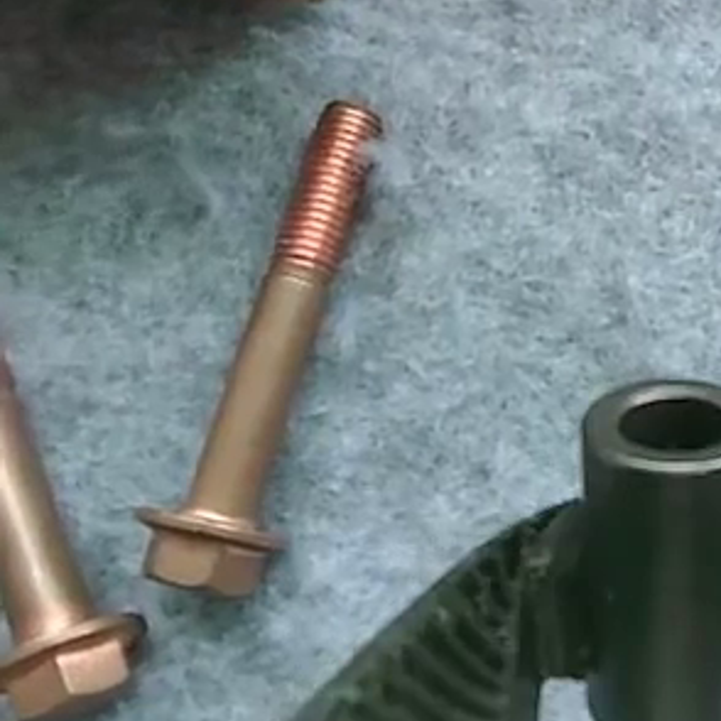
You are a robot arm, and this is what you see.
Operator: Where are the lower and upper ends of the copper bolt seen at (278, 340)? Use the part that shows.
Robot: (193, 589) and (358, 106)
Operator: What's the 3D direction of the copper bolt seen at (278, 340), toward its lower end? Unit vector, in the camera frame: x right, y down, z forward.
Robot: x=-0.27, y=0.95, z=-0.18
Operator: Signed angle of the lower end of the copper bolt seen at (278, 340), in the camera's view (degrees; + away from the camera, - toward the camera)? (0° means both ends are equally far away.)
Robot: -10
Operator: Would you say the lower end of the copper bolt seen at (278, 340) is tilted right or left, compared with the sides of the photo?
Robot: Left.
